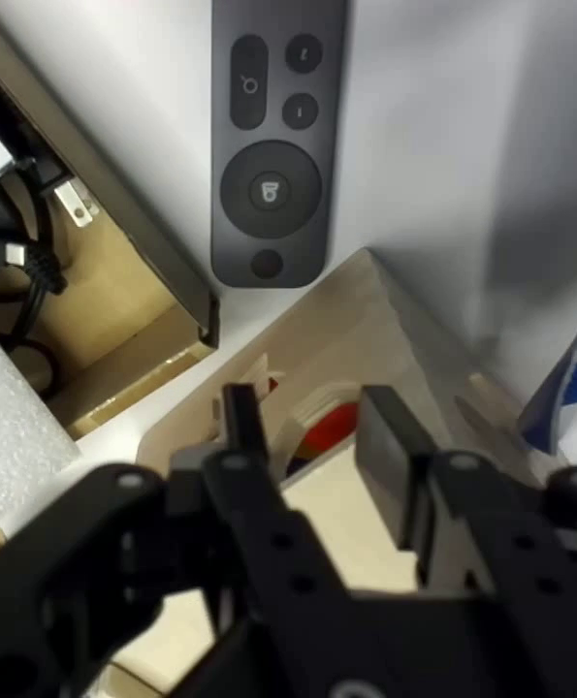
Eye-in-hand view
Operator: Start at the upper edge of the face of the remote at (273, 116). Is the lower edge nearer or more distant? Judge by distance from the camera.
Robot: More distant.
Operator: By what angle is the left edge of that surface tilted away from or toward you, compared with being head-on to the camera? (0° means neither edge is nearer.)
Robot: 3 degrees toward.
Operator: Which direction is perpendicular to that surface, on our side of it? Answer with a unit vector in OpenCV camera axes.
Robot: x=0.06, y=0.51, z=-0.86
